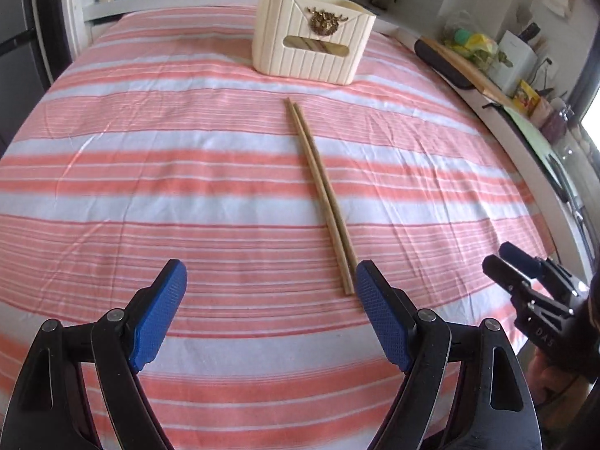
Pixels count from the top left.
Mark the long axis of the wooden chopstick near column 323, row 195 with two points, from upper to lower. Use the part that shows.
column 289, row 97 and column 351, row 294

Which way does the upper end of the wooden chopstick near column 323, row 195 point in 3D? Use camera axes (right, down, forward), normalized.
(-0.21, -0.88, 0.44)

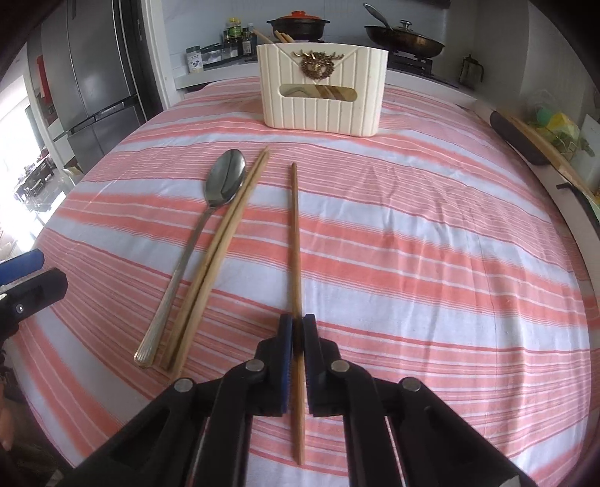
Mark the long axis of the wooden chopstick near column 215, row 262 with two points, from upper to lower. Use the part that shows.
column 269, row 148 and column 176, row 381

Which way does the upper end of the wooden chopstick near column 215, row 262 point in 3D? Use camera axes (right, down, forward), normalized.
(0.15, -0.77, 0.62)

